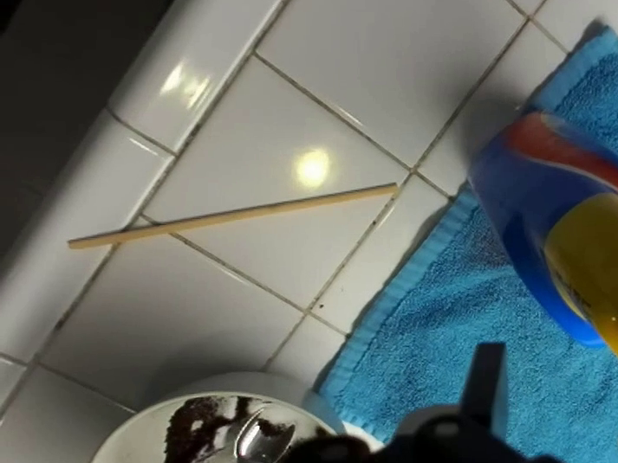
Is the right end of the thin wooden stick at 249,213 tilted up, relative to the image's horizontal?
yes
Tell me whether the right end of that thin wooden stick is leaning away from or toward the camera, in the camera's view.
toward
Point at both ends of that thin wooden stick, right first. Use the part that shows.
397,187 and 69,245
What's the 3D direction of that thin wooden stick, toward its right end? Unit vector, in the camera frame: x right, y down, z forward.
x=0.96, y=-0.21, z=-0.19
